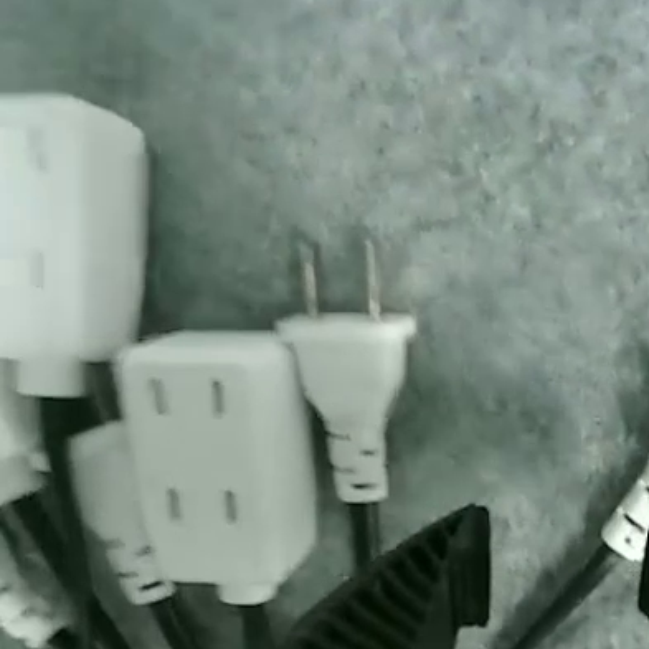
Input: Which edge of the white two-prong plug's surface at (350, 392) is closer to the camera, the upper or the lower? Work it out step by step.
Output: Normal (right, down, forward): [-0.46, 0.37, -0.80]
Result: upper
